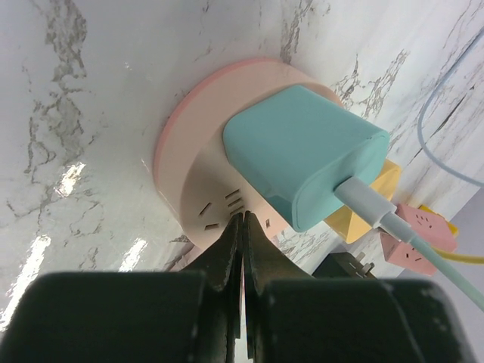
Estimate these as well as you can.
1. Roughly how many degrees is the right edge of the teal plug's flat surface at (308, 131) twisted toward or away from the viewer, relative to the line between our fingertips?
Toward by 10°
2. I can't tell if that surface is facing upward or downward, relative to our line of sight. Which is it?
Up
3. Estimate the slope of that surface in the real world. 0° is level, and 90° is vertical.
89°
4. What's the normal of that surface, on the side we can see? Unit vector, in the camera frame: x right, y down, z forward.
(-0.20, -0.65, -0.74)
